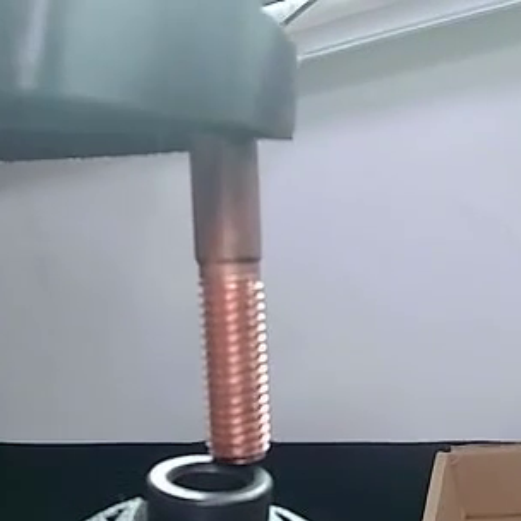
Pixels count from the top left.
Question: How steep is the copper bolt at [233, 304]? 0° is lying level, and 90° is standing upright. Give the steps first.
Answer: Ends: upper [219, 136]; lower [245, 463]
Axis, lower to upper (right, down, forward): (-0.07, -0.99, -0.14)
Up: (-0.23, -0.96, -0.19)
Result: 81 degrees.

